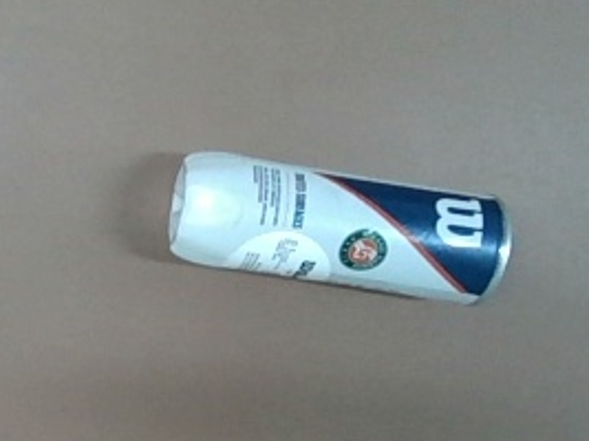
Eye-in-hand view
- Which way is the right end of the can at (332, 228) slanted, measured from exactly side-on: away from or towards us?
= Away.
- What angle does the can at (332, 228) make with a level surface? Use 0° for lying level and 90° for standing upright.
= 2°.
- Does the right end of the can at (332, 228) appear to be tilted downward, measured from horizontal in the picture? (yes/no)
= Yes.
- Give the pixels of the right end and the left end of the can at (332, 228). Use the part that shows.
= (508, 260) and (172, 200)
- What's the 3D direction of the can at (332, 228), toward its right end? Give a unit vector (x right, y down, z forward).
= [0.95, 0.18, 0.24]
